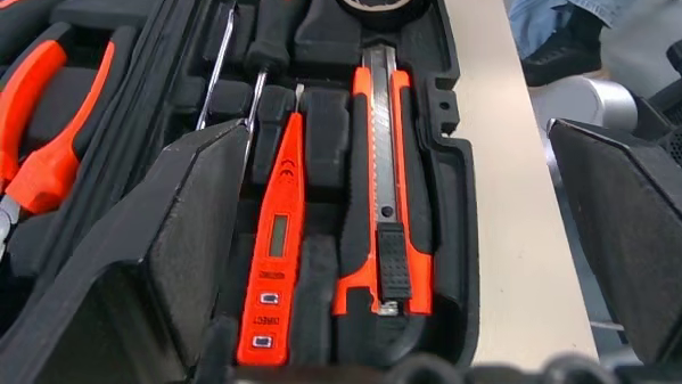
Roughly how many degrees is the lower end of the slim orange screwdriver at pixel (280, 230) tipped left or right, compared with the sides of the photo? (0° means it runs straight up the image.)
9 degrees left.
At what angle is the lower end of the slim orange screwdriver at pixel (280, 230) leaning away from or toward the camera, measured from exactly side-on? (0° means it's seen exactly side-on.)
24 degrees toward.
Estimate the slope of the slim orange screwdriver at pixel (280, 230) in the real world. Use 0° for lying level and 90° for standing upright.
1 degree.
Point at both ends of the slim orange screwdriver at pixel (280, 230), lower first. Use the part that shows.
(260, 366) and (298, 112)
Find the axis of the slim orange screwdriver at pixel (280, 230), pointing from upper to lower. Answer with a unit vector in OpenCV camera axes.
(-0.06, 0.88, -0.46)
